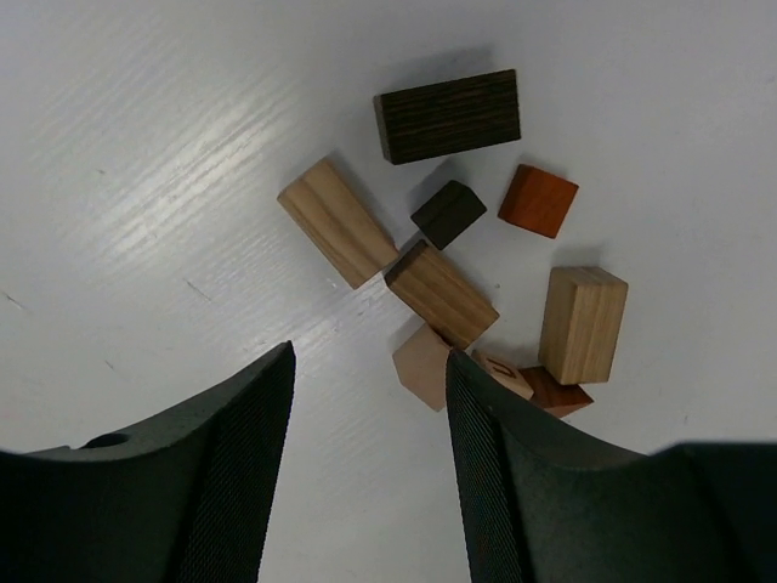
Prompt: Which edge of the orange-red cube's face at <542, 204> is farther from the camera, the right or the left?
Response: The right edge.

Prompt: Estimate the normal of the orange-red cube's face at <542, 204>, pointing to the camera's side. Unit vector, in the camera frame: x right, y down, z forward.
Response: [0.13, 0.33, -0.93]

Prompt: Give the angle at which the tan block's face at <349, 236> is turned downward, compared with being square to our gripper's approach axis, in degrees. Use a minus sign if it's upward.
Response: -30

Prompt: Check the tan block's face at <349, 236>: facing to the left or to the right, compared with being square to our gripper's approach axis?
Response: To the right.

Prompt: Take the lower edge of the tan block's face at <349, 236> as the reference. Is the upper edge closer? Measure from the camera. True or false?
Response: True.

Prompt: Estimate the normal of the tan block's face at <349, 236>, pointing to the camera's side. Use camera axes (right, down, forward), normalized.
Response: [0.12, 0.34, -0.93]

